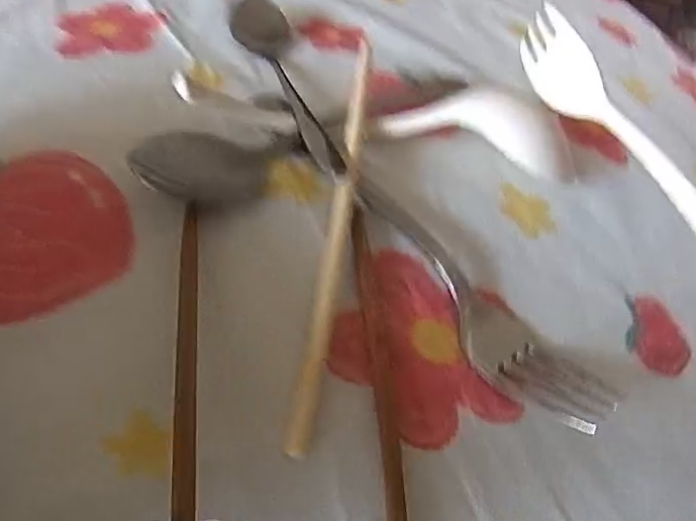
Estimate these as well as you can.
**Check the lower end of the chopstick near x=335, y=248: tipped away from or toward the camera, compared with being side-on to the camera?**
Toward

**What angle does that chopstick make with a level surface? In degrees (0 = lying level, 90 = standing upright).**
1 degree

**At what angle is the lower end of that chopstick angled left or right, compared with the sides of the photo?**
10 degrees left

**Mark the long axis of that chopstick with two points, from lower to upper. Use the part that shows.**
x=293, y=458 and x=365, y=39

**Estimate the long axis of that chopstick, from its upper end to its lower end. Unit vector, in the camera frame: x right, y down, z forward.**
x=-0.13, y=0.74, z=-0.66

